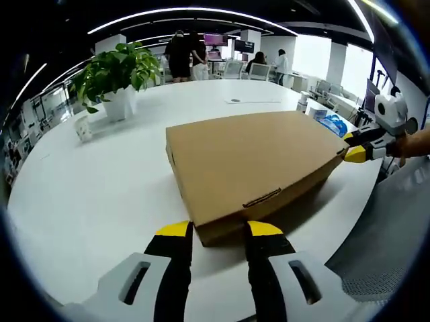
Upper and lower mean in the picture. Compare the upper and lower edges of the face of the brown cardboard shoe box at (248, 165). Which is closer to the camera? Lower
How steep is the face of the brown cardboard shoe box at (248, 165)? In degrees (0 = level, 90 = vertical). 2°
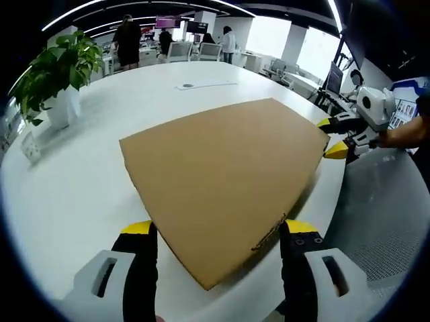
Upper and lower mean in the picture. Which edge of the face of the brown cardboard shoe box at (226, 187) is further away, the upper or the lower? Upper
